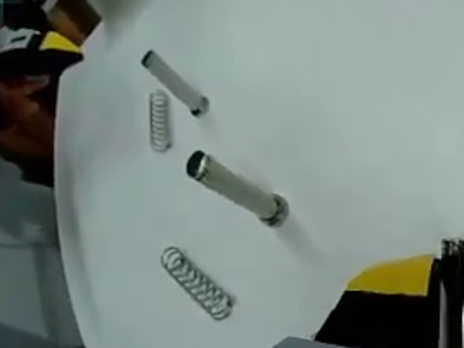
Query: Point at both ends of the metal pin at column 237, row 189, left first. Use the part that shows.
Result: column 188, row 159 and column 286, row 216
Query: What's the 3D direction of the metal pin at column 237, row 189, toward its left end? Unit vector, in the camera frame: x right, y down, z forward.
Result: (-0.64, -0.37, -0.67)
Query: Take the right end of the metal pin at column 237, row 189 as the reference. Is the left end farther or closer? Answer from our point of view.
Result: closer
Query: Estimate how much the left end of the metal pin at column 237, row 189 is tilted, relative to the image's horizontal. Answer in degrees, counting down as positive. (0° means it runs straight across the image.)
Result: -30
